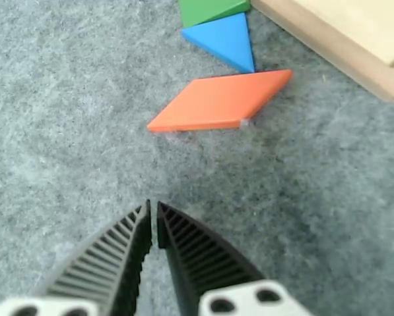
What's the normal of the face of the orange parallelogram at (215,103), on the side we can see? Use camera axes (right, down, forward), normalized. (-0.29, -0.35, -0.89)
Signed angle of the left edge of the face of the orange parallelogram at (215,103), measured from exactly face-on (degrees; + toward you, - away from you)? -16
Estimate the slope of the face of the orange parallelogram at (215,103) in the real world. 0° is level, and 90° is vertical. 15 deg
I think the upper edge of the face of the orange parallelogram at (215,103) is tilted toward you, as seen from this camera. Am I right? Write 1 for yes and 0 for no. 0
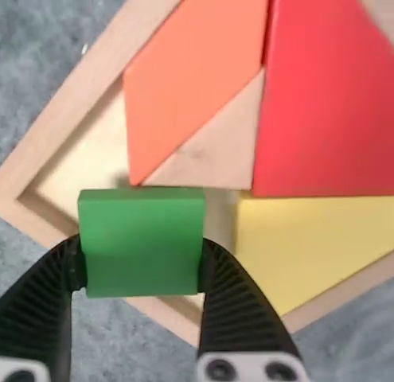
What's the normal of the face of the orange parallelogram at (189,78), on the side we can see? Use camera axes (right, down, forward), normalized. (0.06, 0.48, -0.87)
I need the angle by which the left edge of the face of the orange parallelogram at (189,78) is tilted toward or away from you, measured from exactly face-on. 3 deg toward
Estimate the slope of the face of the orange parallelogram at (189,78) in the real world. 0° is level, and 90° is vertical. 1 deg
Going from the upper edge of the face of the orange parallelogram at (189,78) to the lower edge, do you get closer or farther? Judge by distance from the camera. Farther
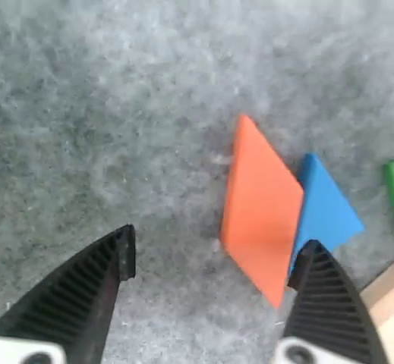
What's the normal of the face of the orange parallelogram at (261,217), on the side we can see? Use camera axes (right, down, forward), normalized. (0.12, 0.25, -0.96)
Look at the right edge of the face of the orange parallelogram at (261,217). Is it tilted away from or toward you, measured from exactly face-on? Away
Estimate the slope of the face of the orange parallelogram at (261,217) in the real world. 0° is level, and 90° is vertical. 2 deg
